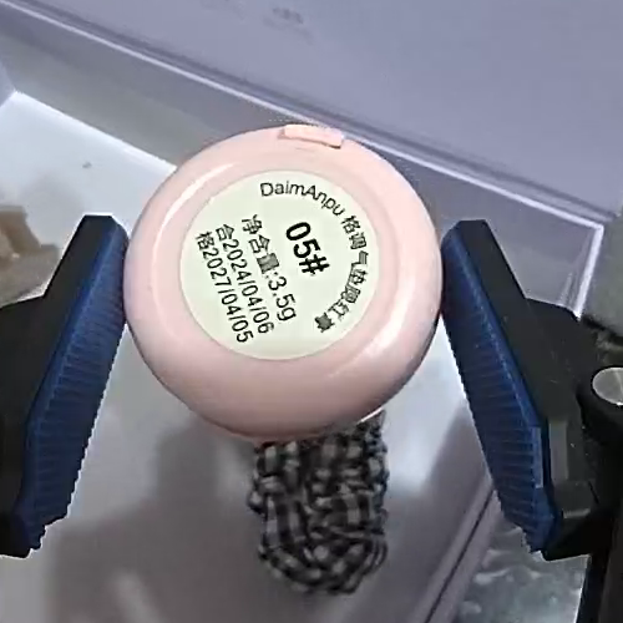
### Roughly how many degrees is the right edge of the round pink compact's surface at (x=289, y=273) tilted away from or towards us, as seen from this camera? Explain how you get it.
Normal (right, down, forward): x=-0.11, y=-0.25, z=-0.96
Result: towards us by 8 degrees

